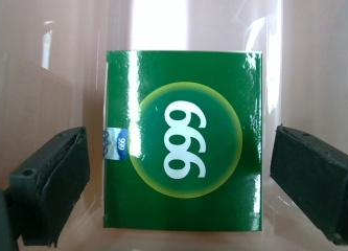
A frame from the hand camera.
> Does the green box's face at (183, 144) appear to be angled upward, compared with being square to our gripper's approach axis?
Yes
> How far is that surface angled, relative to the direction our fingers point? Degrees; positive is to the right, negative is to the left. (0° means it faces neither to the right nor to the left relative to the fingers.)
-2
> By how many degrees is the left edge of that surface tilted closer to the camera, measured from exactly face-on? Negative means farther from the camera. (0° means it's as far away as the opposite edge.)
4
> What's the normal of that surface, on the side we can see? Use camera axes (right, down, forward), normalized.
(0.04, -0.02, -1.00)
